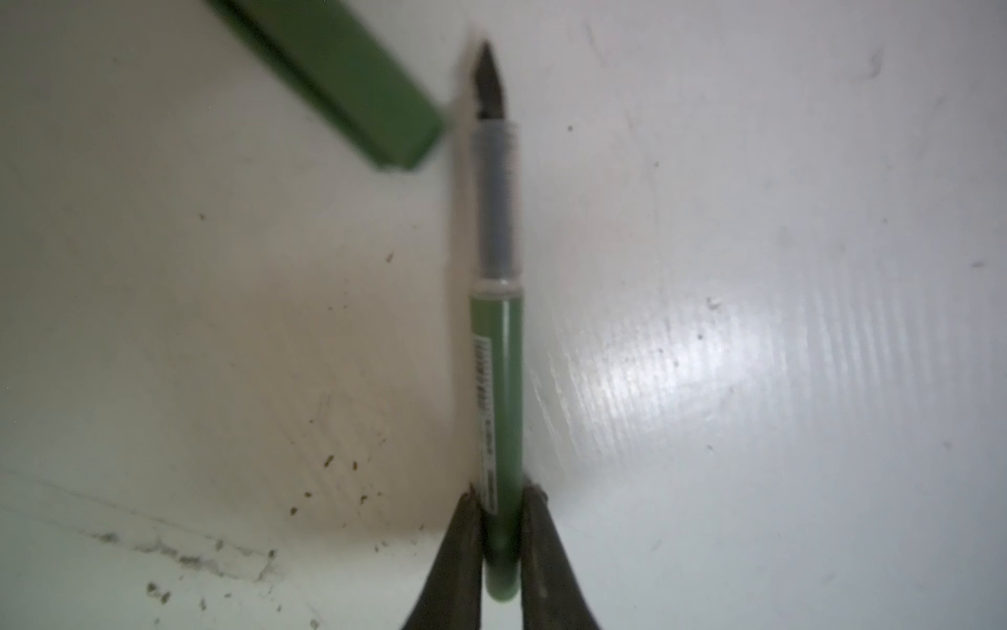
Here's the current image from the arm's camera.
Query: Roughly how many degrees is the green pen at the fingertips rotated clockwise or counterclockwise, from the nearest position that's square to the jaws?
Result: Counterclockwise by 1 degree
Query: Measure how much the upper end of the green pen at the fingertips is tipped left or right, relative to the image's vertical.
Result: Left by 1 degree
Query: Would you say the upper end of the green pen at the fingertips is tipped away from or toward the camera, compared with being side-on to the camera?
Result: Toward
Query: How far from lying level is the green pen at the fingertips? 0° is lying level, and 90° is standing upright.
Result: 4 degrees
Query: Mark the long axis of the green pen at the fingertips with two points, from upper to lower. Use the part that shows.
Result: (491, 43) and (503, 600)
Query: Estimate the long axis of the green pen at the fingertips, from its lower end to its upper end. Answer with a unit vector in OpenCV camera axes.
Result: x=-0.02, y=-0.97, z=-0.23
